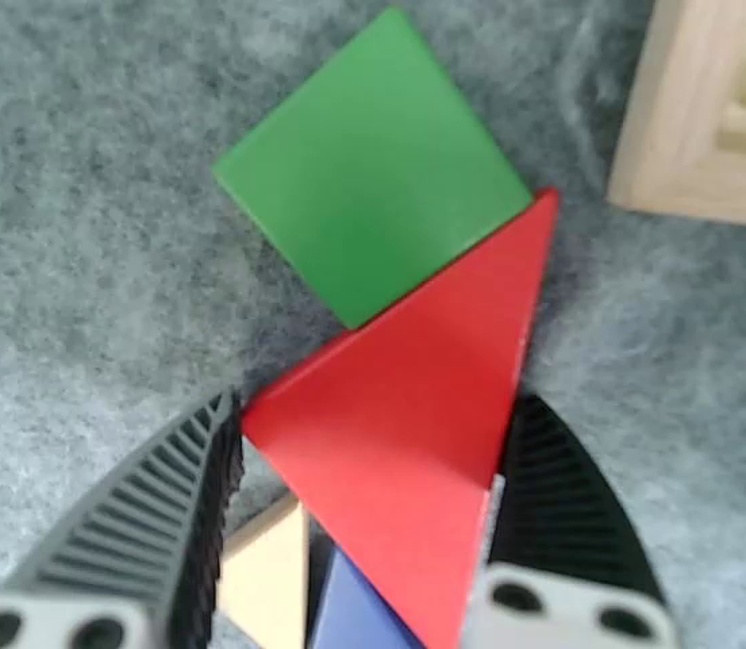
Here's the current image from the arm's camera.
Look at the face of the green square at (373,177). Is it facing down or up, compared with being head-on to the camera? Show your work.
Normal (right, down, forward): [0.03, 0.40, -0.92]
Result: Down.
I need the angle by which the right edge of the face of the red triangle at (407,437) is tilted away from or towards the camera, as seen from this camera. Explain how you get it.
Normal (right, down, forward): [0.01, 0.36, -0.93]
Result: 4 degrees away.
